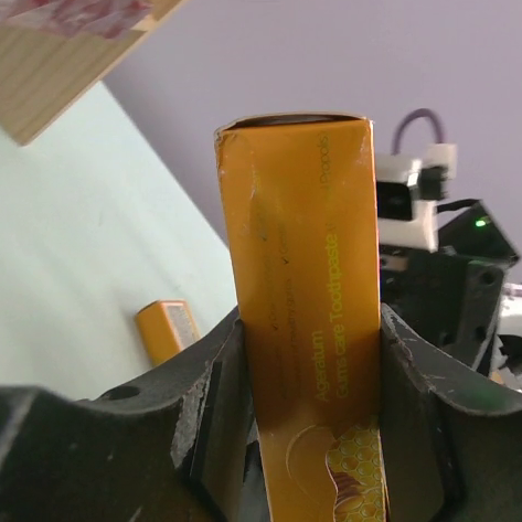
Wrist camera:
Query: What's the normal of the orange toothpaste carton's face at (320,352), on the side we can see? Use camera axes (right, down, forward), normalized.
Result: (-0.13, 0.30, -0.95)
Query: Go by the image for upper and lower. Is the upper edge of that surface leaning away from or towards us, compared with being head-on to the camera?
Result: towards
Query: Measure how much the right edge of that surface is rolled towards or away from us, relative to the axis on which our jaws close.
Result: 0°
